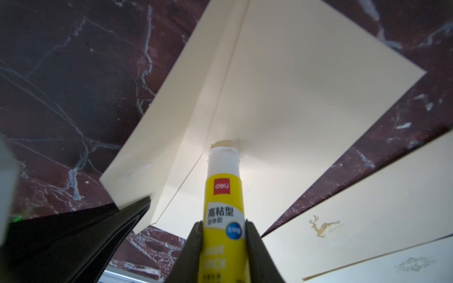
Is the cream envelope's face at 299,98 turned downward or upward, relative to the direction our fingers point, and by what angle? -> 2 deg down.
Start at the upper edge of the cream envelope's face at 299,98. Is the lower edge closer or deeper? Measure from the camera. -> Deeper.
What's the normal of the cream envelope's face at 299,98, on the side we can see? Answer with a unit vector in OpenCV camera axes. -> (-0.06, 0.48, -0.87)
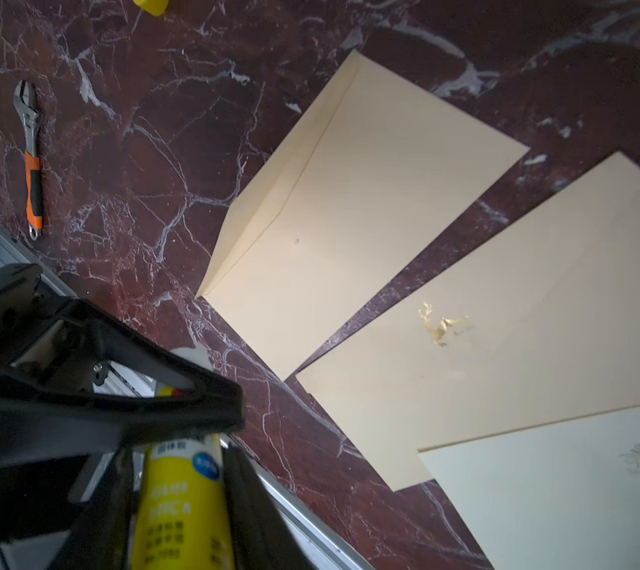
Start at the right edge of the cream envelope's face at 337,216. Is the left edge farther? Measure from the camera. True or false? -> True.
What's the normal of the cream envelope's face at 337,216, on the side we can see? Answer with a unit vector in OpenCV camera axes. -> (-0.24, 0.23, -0.94)
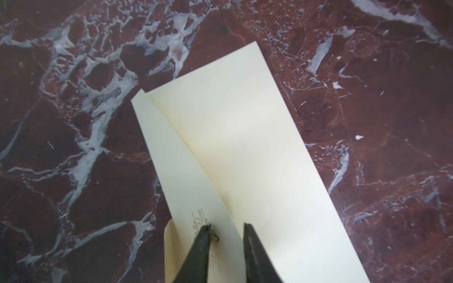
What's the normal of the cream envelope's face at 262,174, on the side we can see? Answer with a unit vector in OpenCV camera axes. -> (0.03, -0.12, -0.99)
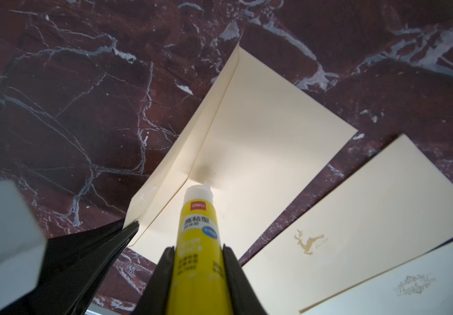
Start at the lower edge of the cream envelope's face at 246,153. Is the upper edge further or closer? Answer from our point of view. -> Closer.
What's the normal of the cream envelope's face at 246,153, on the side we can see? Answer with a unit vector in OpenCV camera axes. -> (0.04, 0.35, -0.94)
